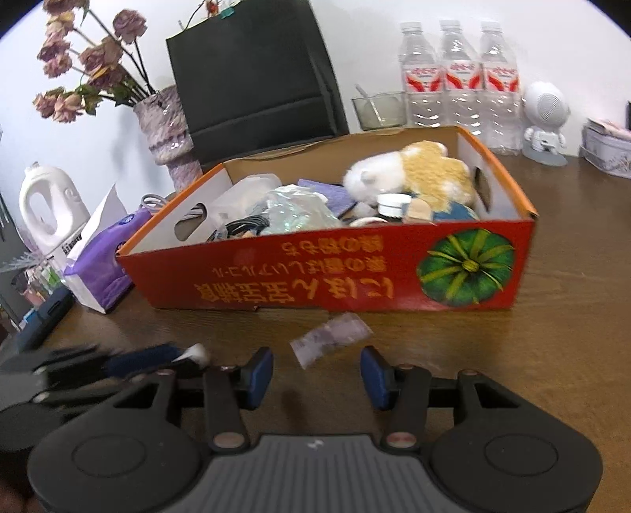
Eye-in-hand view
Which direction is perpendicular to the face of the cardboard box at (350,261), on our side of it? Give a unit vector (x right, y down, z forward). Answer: [-0.23, 0.63, -0.74]
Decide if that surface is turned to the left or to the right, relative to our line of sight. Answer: To the left.
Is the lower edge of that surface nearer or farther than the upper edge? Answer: Farther.
